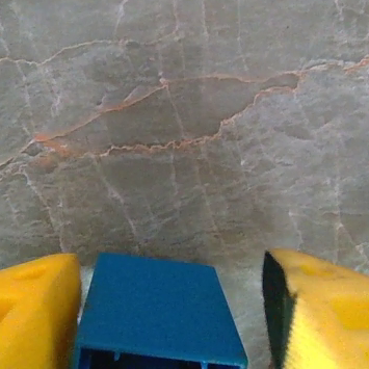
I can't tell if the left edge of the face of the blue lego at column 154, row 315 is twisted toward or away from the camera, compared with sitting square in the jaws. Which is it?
Toward
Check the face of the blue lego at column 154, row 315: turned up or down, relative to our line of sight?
Up
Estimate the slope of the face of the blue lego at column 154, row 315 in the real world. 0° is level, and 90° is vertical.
89 degrees
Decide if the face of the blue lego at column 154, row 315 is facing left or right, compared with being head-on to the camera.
Right
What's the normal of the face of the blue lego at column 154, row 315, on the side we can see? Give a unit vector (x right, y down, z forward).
[0.15, -0.96, -0.24]
